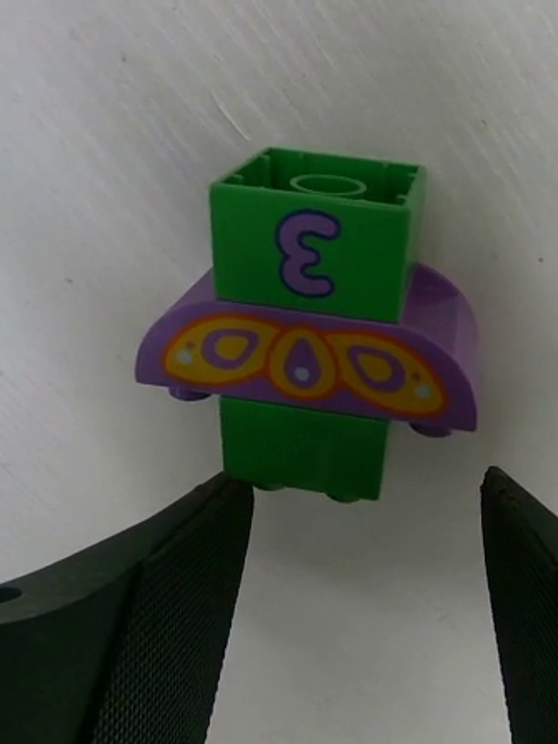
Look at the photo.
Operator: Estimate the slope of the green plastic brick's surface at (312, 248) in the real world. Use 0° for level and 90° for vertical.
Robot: 1°
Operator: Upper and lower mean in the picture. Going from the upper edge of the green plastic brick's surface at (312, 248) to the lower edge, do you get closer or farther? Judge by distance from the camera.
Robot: farther
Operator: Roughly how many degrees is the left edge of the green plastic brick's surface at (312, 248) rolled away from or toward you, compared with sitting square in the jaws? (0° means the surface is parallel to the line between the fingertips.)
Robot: away by 7°
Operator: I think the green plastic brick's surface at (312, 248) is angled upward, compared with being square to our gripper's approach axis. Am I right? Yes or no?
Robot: yes
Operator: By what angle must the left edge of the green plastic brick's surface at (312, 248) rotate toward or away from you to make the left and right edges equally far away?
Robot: turn it toward me by 15°
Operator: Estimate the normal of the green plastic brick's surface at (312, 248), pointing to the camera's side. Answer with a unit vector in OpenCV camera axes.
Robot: (-0.28, 0.46, -0.84)
